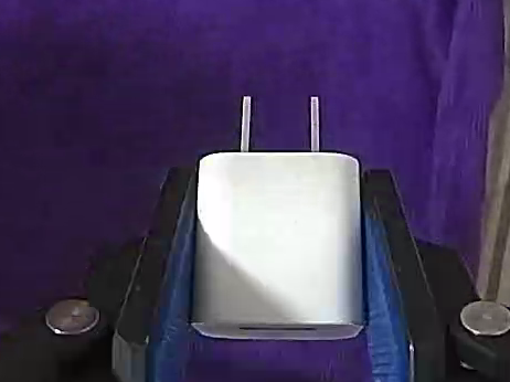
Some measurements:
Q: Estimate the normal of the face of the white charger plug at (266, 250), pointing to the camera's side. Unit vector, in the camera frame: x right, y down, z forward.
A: (-0.14, -0.19, -0.97)
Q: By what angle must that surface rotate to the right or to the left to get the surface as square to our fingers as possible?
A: turn it 8 degrees right
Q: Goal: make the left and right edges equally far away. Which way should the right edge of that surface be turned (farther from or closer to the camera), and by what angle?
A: turn it 7 degrees farther from the camera
